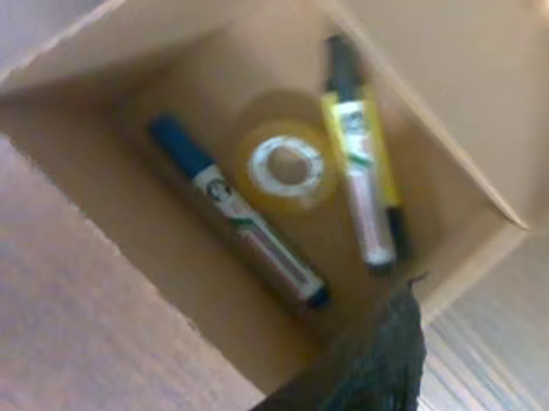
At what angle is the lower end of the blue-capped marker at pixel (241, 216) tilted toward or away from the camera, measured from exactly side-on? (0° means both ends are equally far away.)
3° toward
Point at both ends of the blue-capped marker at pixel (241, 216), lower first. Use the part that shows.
(322, 306) and (155, 119)
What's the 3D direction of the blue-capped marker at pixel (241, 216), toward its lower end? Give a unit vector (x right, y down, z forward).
x=0.63, y=0.77, z=-0.03
